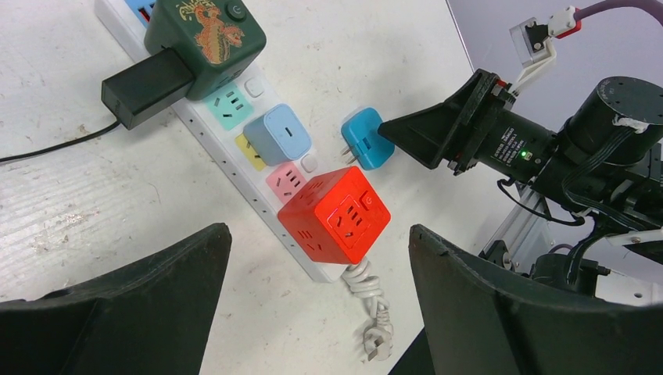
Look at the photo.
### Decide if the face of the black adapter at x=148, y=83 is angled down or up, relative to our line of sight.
up

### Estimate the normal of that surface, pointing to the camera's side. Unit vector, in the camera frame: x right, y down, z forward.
[0.55, -0.15, -0.82]

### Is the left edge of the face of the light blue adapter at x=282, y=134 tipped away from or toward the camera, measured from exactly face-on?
toward the camera

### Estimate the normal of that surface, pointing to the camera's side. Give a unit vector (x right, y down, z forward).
[0.57, -0.06, -0.82]

